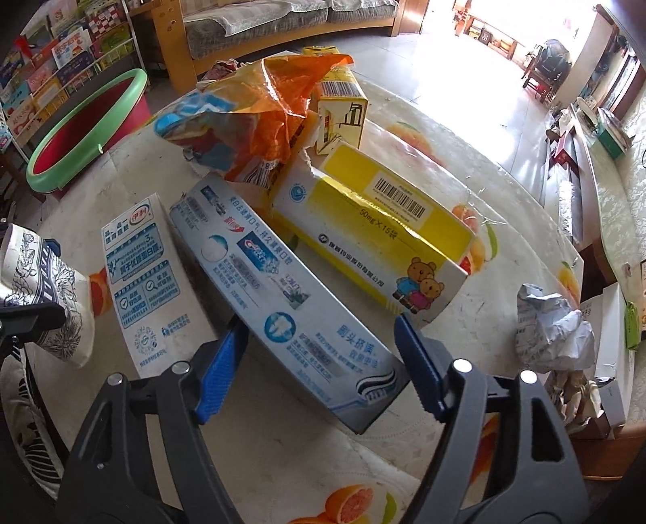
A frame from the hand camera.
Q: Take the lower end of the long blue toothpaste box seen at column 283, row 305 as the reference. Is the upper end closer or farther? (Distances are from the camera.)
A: farther
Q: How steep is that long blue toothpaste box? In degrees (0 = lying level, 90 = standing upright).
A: 1°
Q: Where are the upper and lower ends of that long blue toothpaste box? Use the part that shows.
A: column 190, row 189 and column 387, row 409
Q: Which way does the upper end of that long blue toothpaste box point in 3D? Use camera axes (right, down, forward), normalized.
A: x=-0.68, y=-0.70, z=0.20
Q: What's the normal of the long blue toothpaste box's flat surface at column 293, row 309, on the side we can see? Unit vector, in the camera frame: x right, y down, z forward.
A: x=0.04, y=-0.31, z=-0.95
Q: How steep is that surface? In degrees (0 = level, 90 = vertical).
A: 3°
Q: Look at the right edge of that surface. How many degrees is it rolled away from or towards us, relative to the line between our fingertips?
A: away from us by 2°
